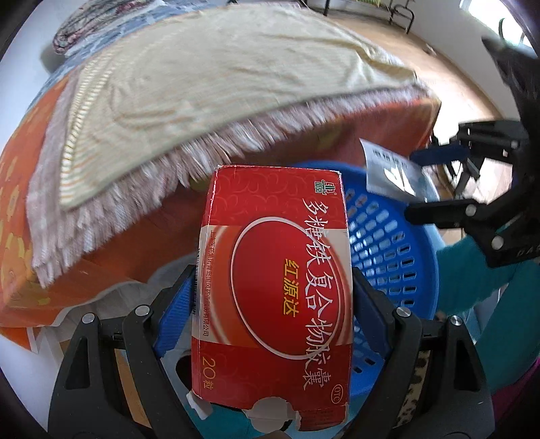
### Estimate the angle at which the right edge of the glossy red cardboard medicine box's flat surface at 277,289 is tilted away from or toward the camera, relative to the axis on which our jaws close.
toward by 1 degree

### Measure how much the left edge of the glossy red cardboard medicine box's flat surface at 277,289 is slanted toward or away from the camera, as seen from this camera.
toward by 2 degrees

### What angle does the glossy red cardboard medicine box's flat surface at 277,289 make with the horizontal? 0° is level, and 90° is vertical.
7 degrees

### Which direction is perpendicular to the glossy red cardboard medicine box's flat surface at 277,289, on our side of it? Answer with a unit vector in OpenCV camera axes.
(0.00, -0.41, -0.91)

